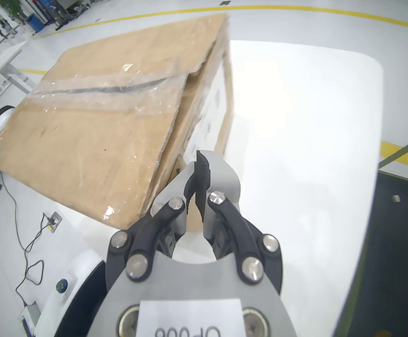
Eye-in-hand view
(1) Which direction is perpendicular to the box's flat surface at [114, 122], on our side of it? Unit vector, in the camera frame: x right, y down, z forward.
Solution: [-0.24, -0.35, -0.91]
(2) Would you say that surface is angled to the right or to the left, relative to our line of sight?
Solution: left
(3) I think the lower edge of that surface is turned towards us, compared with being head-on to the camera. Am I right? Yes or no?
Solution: yes
